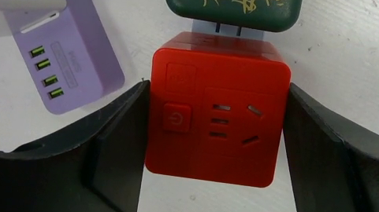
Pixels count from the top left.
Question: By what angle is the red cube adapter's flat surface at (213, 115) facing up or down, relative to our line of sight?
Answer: Down by 13 degrees

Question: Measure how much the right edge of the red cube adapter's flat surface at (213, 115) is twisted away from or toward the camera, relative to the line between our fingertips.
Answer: Toward by 2 degrees

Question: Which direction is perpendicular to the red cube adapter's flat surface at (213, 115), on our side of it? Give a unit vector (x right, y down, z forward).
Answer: [-0.13, 0.20, -0.97]

